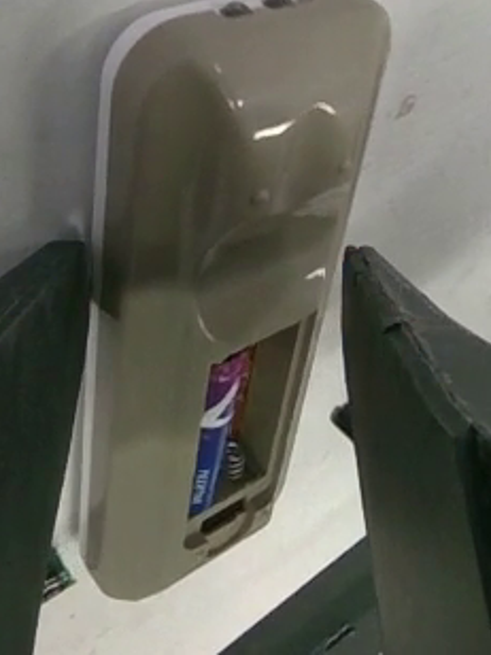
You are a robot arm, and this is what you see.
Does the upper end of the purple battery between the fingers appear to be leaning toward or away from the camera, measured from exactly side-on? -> Toward.
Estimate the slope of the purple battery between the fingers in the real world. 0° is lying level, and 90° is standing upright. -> 2 degrees.
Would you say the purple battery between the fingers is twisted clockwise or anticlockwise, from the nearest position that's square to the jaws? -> Clockwise.
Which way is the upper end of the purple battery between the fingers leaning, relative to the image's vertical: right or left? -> Right.
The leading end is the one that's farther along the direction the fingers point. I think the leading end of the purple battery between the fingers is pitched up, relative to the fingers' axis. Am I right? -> Yes.
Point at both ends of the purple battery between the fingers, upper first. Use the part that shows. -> <232, 346> and <198, 515>
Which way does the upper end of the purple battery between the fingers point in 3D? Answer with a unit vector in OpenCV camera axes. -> [0.16, -0.75, -0.64]
